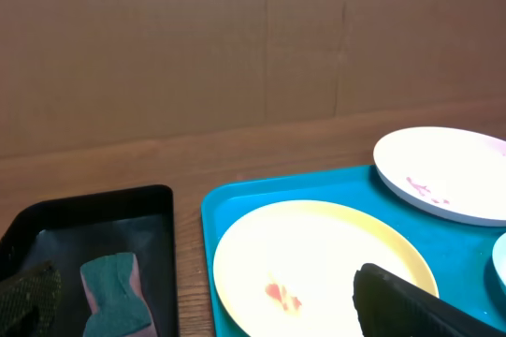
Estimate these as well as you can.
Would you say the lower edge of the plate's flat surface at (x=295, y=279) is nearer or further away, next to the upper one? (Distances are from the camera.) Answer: Nearer
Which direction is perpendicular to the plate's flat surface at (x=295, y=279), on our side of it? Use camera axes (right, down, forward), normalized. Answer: x=-0.02, y=-0.86, z=-0.52
